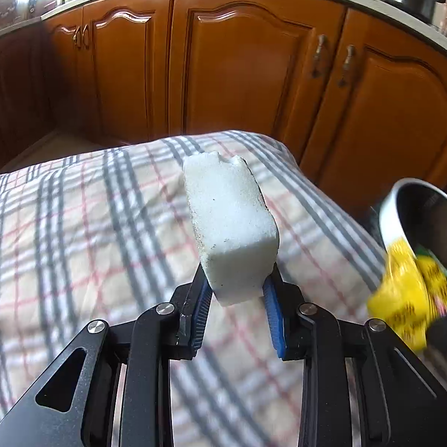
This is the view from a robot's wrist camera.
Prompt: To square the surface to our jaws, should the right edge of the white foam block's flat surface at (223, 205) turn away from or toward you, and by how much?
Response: turn it 2° away from me

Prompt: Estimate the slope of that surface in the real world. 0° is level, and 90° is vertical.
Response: 14°

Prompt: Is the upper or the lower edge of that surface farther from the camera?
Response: the upper edge

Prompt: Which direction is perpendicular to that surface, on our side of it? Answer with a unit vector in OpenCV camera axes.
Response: (-0.07, -0.48, -0.87)

